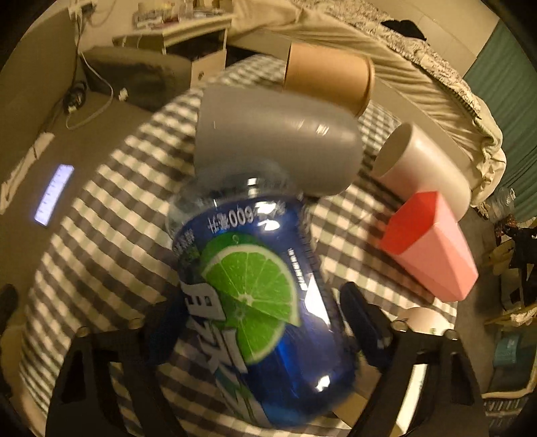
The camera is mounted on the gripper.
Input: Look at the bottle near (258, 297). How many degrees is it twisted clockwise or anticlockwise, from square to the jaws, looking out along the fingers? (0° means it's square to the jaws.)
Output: 20° anticlockwise
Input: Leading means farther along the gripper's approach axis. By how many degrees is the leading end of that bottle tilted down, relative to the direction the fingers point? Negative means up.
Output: -58
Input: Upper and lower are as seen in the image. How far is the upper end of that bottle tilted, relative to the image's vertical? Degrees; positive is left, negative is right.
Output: 17
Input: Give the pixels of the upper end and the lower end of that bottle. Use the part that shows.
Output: (221, 163) and (303, 424)
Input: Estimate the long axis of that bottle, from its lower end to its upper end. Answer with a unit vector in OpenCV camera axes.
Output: x=-0.29, y=-0.91, z=0.31
